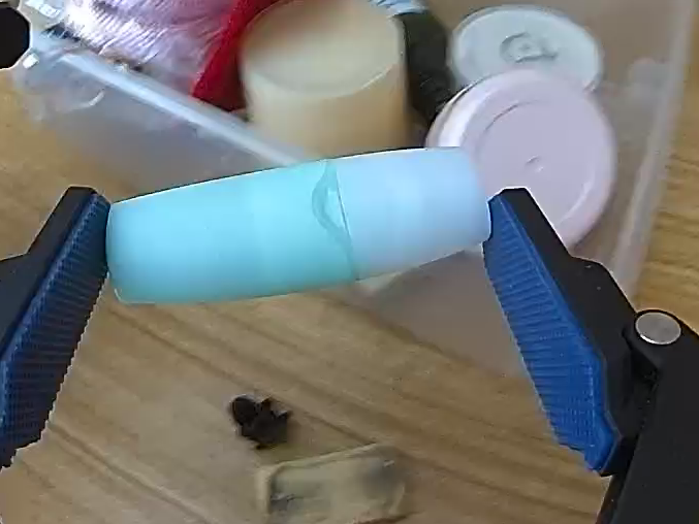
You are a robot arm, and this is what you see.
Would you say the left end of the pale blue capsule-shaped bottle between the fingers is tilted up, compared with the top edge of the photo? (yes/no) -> No.
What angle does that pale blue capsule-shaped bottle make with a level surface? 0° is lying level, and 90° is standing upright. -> 2 deg.
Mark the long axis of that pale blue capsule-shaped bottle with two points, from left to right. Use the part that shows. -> (105, 258) and (494, 190)
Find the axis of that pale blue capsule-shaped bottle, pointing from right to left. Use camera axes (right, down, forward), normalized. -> (-0.98, 0.18, -0.05)
